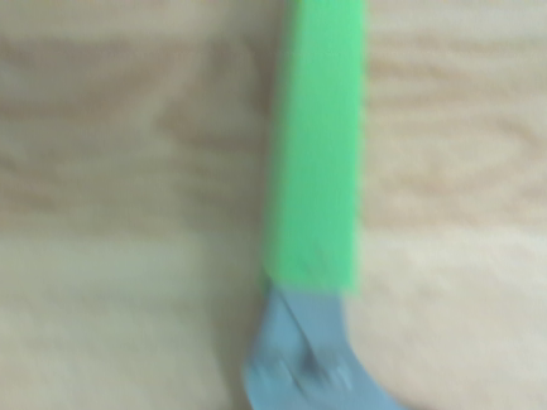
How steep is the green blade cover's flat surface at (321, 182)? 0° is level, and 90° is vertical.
6 degrees.
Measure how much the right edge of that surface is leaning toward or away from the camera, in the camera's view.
7 degrees away.
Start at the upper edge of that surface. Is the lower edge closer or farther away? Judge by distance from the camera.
Closer.
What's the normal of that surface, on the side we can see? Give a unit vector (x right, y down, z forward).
[0.06, -0.19, -0.98]
